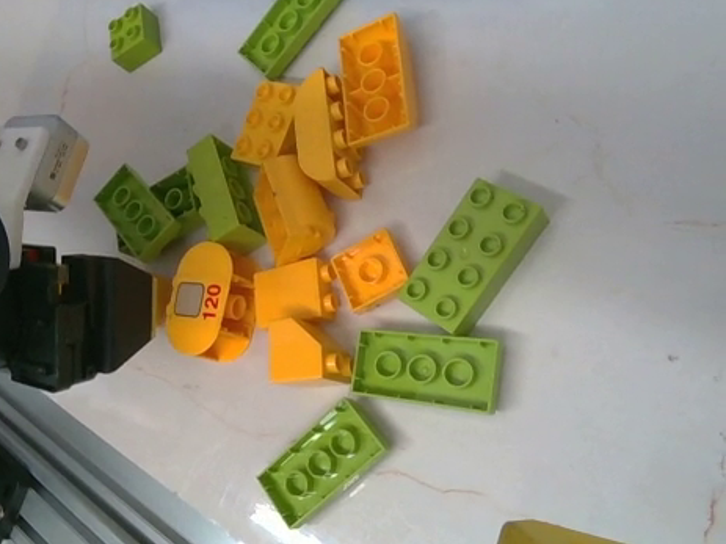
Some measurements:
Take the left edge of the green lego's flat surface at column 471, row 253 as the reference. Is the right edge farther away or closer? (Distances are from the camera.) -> closer
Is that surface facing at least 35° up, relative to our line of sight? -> nope
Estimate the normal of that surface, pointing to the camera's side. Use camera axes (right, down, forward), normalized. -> x=-0.40, y=-0.24, z=-0.89
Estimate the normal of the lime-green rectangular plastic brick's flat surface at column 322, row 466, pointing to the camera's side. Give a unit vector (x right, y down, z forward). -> x=-0.42, y=-0.28, z=-0.86
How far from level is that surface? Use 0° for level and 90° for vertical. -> 3°
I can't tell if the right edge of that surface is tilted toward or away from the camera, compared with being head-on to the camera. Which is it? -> toward the camera
